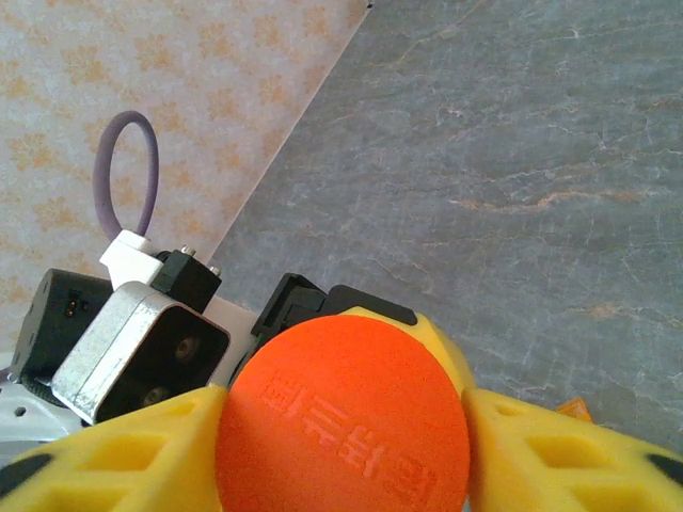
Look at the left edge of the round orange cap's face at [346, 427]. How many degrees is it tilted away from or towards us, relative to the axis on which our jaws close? 5° away
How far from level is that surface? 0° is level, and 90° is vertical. 33°
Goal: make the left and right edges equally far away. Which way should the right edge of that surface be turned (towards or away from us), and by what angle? turn it 5° away from us
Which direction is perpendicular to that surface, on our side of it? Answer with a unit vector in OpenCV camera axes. [-0.09, -0.42, -0.90]
